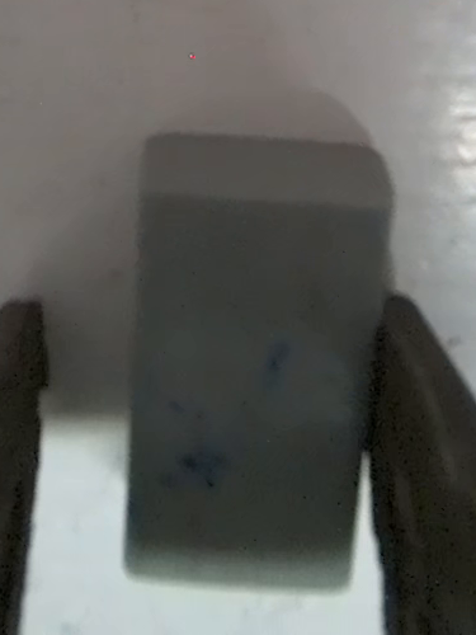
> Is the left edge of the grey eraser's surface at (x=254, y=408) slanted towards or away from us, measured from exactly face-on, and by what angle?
towards by 1 degree
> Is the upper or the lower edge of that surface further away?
lower
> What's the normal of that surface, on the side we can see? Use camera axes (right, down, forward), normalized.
x=0.00, y=0.53, z=-0.85
